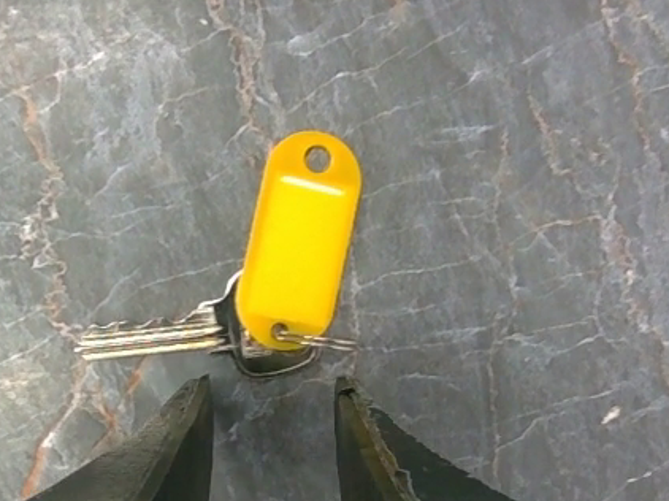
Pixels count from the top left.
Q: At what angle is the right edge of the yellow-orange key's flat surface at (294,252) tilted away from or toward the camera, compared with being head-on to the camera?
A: 5 degrees away
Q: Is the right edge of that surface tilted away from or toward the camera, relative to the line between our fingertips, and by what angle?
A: 4 degrees away
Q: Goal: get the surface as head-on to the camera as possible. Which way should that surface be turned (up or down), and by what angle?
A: Turn it 2 degrees up
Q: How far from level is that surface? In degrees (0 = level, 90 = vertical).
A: 6 degrees
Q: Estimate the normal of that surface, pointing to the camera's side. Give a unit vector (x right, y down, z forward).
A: x=0.15, y=0.03, z=-0.99
